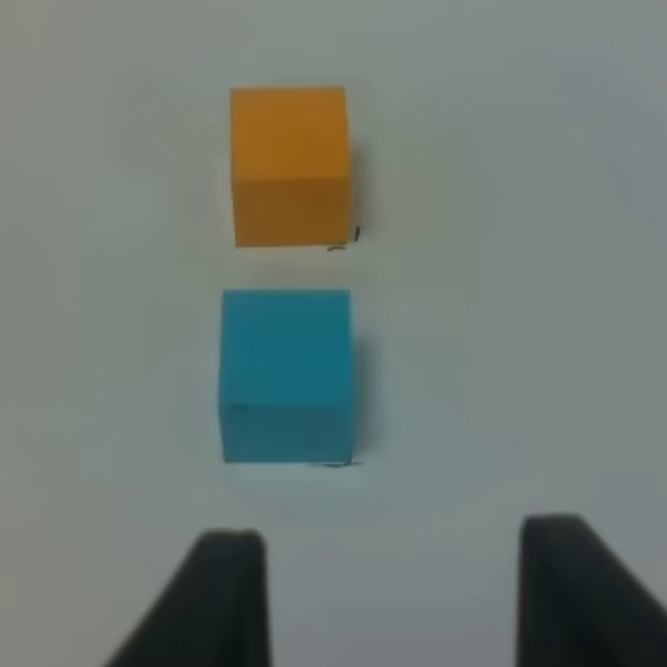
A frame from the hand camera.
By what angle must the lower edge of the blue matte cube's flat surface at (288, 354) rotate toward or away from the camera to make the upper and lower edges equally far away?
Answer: Turn it away from the camera by 30°
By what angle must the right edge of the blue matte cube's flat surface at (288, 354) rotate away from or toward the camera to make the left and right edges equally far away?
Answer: 0°
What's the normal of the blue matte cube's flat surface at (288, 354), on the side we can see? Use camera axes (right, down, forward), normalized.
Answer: x=0.03, y=-0.51, z=-0.86
